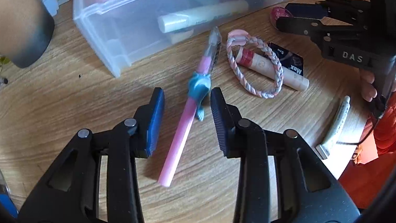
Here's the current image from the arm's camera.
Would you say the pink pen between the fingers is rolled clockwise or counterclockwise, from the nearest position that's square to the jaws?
Clockwise.
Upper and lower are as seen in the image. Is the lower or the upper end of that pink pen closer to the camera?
Lower.
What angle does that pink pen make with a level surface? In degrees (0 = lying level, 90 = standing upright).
1°.
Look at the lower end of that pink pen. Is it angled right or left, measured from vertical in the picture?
Left.
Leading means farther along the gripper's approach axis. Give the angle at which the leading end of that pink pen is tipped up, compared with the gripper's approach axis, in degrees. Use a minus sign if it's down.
43
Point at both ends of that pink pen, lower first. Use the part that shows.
(161, 186) and (219, 27)
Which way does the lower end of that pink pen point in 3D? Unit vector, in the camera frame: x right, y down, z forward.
[-0.31, 0.93, -0.20]
